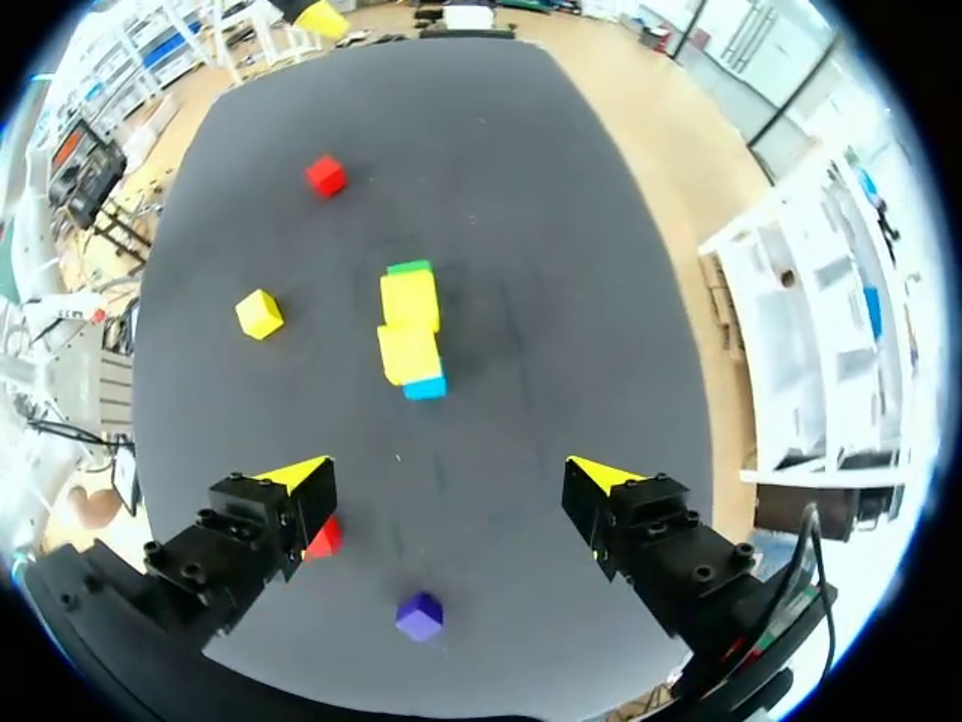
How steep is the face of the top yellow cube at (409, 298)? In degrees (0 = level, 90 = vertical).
1 degree
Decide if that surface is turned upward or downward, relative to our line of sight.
up
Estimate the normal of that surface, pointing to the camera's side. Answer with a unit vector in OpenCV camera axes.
(0.12, -0.14, -0.98)
